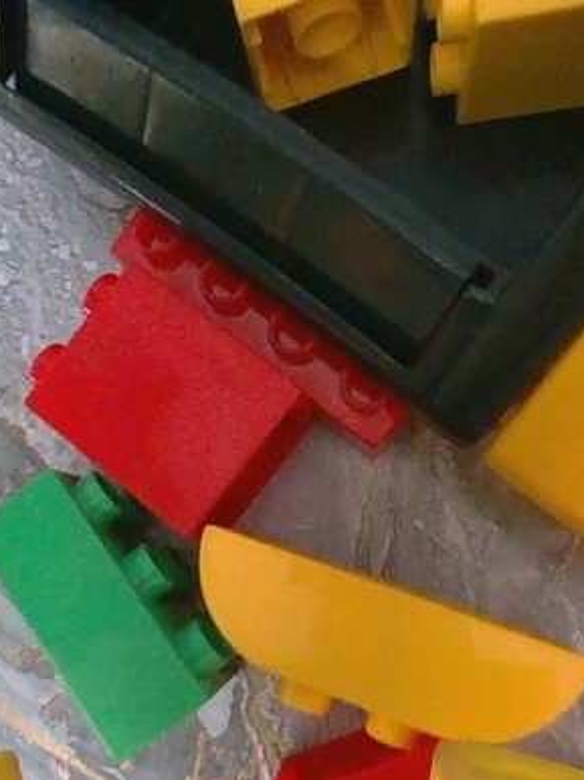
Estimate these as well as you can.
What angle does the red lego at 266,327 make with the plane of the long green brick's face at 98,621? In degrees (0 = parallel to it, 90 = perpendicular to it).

3 degrees

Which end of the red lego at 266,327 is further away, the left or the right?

the left end

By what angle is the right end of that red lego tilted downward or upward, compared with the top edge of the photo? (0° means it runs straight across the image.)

39 degrees downward

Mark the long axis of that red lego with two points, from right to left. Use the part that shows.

396,431 and 132,220

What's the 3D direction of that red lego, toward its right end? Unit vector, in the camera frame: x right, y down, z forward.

(0.77, 0.62, -0.16)

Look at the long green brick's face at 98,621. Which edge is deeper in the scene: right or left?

the left edge

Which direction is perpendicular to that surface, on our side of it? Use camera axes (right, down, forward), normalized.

(-0.10, -0.20, -0.98)

